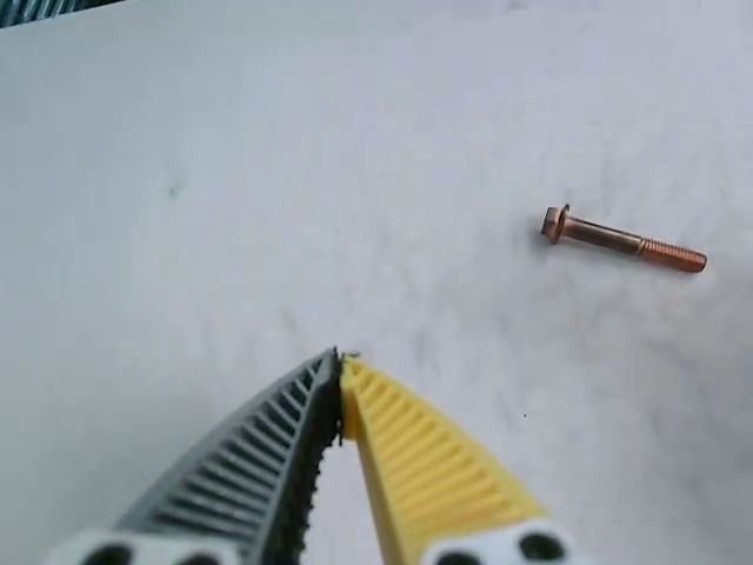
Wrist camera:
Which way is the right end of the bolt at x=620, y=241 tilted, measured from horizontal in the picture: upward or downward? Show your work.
Ends: right x=705, y=267; left x=544, y=219
Result: down
